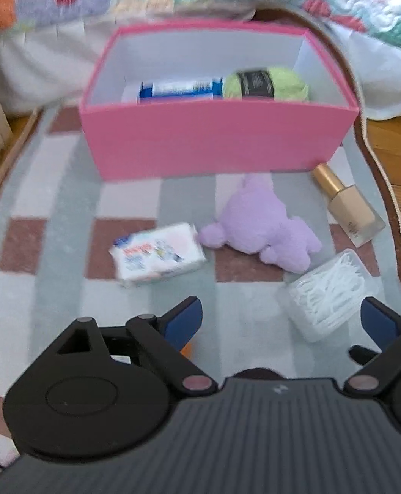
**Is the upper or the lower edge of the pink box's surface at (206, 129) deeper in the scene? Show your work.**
Normal (right, down, forward): x=0.10, y=0.91, z=-0.39
Result: Lower

